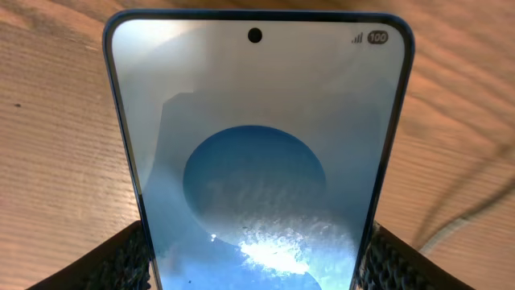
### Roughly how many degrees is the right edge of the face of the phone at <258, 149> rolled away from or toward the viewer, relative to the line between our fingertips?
Toward by 1°.

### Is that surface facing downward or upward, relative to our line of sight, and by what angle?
Down by 23°.

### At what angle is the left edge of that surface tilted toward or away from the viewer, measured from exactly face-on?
Away by 1°.

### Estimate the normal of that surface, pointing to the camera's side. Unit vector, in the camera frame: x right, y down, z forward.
[-0.03, 0.37, -0.93]

